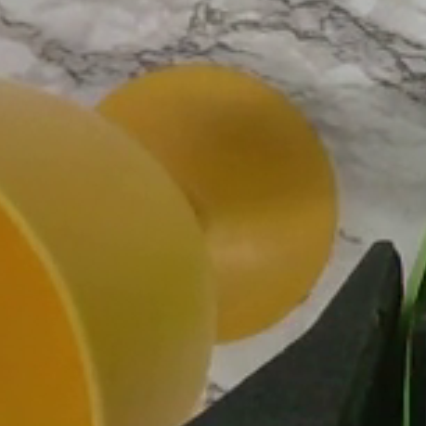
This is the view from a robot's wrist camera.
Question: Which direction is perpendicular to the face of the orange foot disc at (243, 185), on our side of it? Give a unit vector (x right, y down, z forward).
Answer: [-0.23, 0.15, -0.96]

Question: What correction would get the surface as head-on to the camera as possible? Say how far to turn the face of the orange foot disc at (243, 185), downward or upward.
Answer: Turn it upward by 7 degrees

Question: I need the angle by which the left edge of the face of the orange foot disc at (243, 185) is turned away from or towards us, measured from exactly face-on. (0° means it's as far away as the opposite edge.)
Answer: Away from us by 12 degrees

